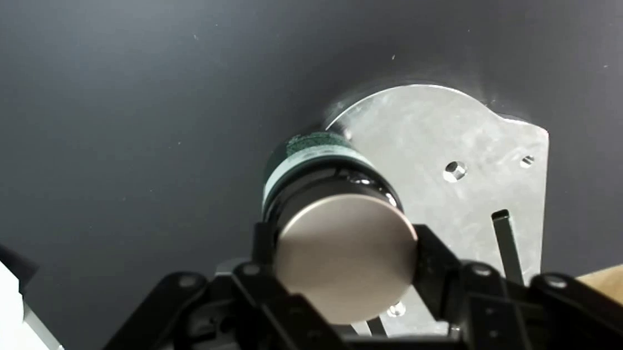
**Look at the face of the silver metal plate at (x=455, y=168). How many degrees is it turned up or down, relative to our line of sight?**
23 degrees down.

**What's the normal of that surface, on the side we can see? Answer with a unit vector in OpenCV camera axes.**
(0.05, 0.38, -0.92)

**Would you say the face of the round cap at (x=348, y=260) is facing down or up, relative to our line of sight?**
Down.

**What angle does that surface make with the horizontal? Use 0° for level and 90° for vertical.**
10 degrees.

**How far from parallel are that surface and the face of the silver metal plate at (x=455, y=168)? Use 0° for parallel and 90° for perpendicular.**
10 degrees.

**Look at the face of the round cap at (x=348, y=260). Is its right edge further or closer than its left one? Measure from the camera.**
Further.

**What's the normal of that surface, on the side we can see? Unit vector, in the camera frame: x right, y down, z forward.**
(0.12, 0.23, -0.97)

